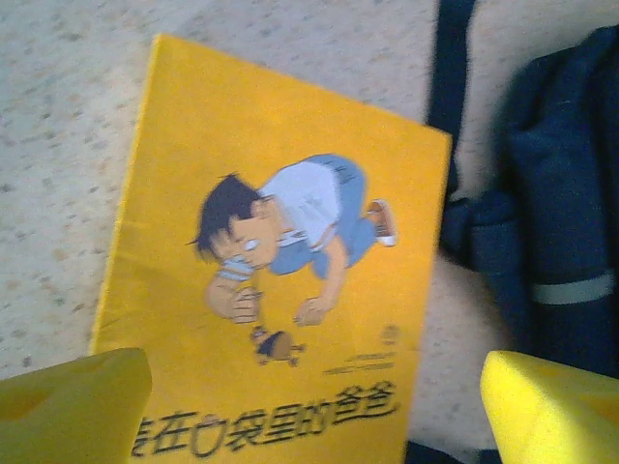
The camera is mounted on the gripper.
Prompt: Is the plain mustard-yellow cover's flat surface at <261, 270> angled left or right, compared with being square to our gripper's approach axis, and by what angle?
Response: 26° right

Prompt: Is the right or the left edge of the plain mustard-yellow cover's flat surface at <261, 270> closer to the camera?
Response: Left

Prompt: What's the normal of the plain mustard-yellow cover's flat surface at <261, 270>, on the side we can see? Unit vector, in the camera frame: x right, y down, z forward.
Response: x=0.38, y=-0.01, z=-0.92

